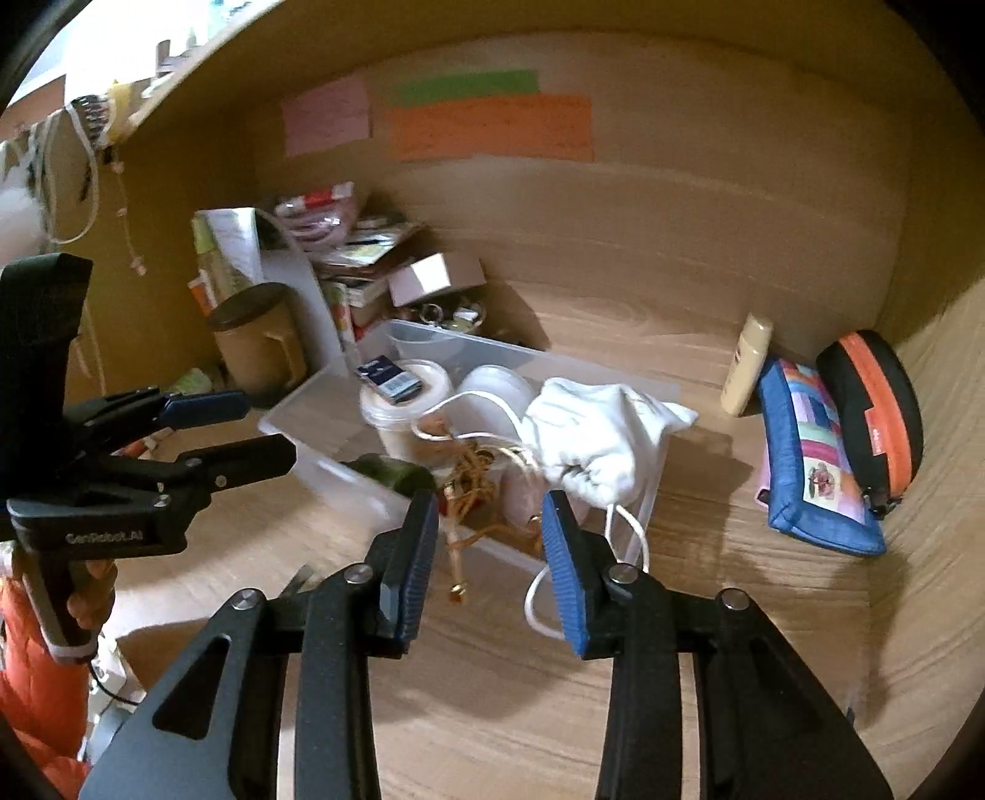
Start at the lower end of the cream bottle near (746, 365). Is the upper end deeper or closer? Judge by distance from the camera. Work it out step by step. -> Ends: upper (762, 317); lower (728, 413)
Axis, lower to upper (right, down, forward): (-0.07, -0.76, -0.65)
Result: closer
